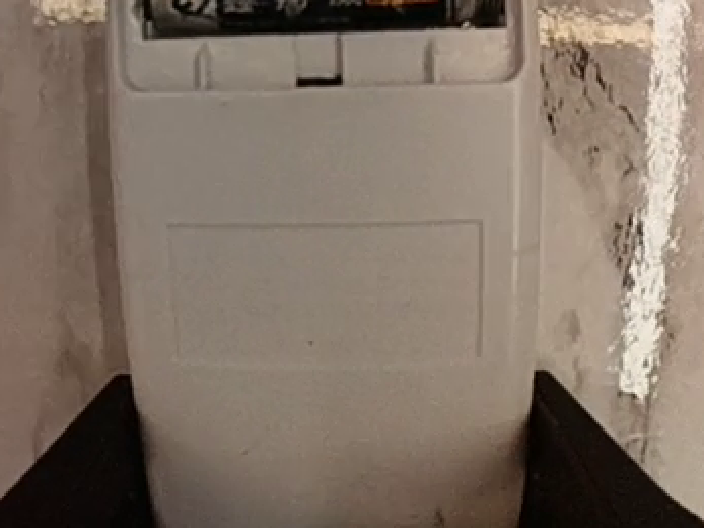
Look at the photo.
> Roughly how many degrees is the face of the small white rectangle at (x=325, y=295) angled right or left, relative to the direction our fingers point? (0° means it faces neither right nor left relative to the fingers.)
left by 3 degrees
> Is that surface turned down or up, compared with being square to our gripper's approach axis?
up
